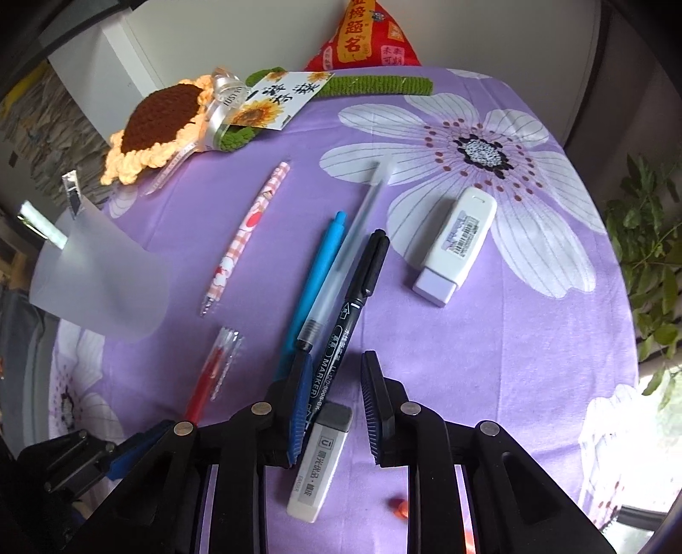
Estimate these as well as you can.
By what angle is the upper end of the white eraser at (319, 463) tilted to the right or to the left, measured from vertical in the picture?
19 deg right
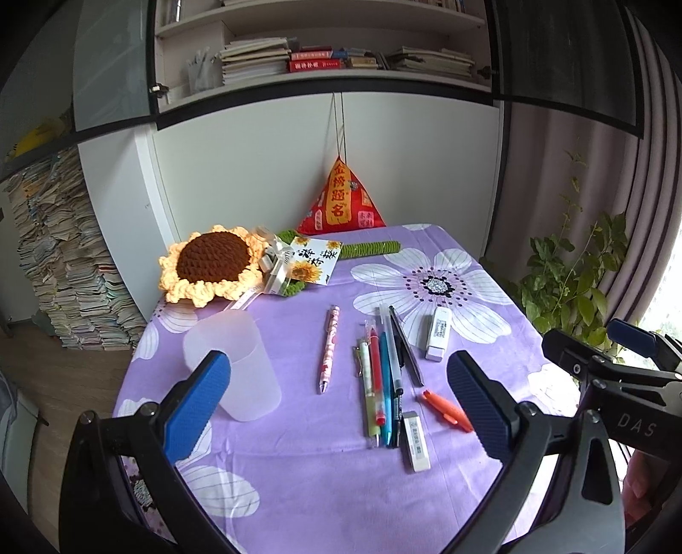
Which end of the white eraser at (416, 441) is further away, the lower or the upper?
upper
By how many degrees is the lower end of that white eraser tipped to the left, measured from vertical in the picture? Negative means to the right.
-13
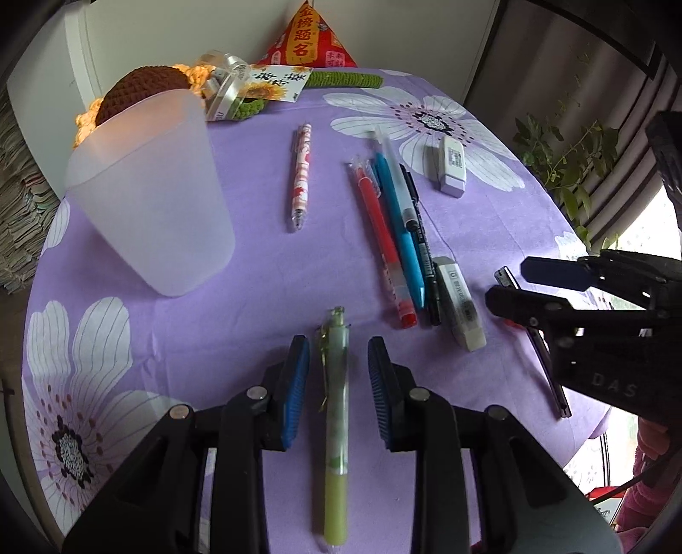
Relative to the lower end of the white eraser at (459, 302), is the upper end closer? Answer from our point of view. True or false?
false
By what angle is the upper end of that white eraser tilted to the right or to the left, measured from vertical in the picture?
18 deg left
